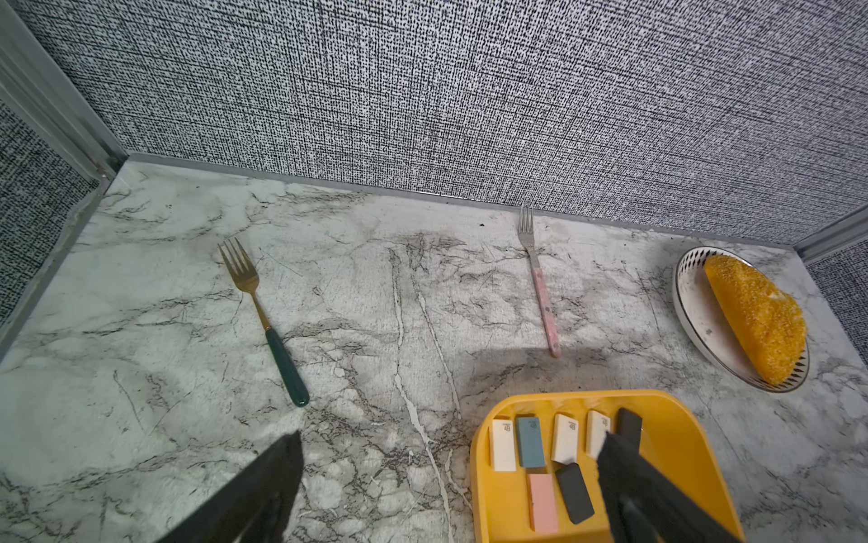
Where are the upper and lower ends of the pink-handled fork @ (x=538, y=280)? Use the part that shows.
(x=519, y=206) and (x=558, y=357)
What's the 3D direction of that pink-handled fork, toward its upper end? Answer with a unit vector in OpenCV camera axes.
[-0.08, -0.88, 0.48]
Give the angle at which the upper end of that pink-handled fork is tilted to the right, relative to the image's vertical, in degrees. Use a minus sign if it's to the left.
-14
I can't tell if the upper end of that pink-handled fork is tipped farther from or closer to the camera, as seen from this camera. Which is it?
Farther from the camera
